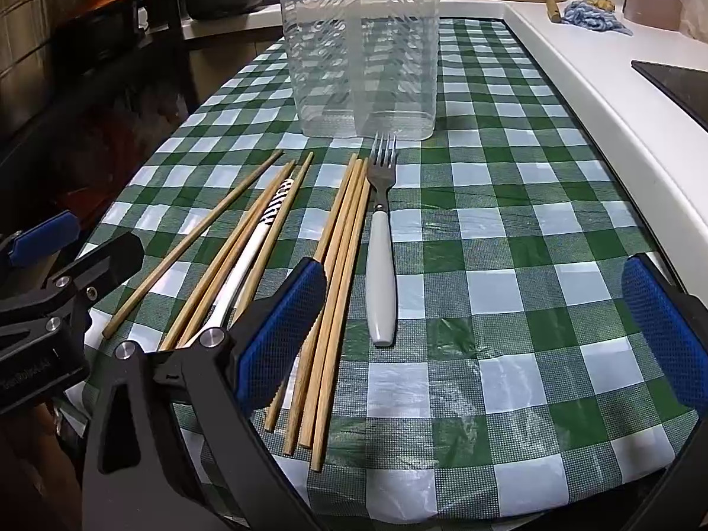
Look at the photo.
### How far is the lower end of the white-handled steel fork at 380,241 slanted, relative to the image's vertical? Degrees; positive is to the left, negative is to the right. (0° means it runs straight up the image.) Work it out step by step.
Ends: lower 382,346; upper 383,134
Result: 0

